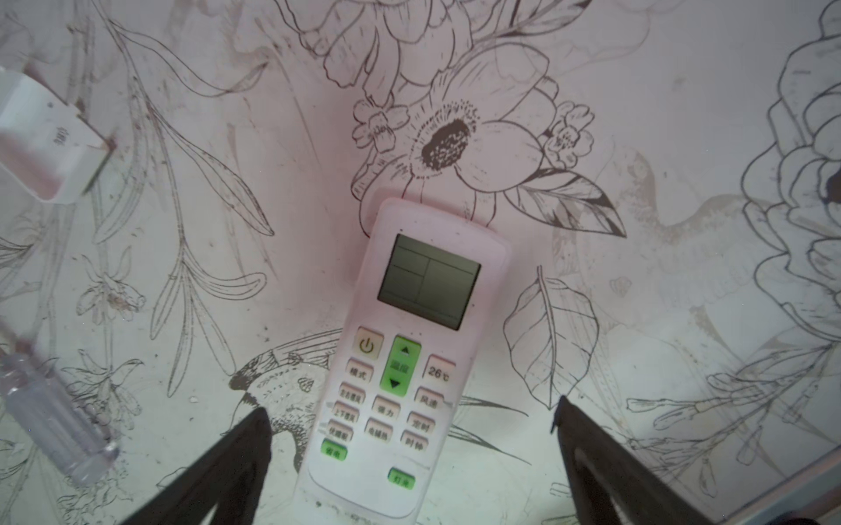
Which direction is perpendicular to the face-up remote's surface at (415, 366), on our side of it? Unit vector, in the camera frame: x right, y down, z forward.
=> x=-0.08, y=0.10, z=-0.99
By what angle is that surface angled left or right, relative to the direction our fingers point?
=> left by 7°
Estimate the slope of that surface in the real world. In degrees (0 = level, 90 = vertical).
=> 1°
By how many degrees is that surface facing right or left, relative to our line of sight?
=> left by 6°
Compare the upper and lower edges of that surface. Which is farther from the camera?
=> the lower edge
